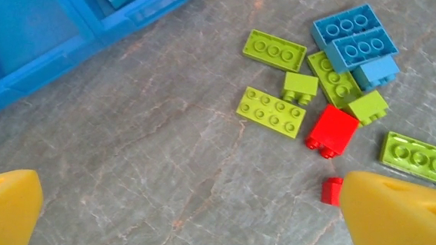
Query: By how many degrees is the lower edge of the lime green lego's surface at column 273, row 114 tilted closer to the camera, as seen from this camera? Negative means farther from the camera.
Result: 11
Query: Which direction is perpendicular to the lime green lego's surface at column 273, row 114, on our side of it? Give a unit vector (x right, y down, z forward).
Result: (-0.06, -0.17, -0.98)
